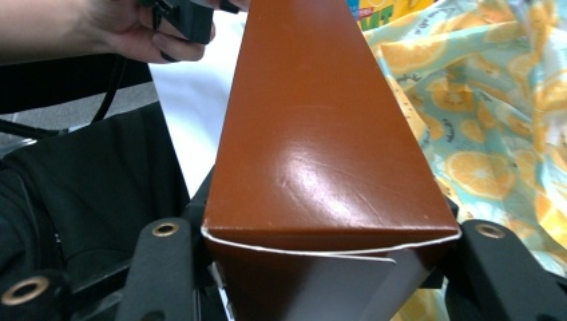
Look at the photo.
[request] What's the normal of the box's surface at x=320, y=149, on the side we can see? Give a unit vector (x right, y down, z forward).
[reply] [0.03, -0.68, -0.73]
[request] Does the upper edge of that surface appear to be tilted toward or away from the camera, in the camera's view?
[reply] Away
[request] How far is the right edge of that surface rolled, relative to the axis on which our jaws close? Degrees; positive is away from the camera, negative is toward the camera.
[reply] 1
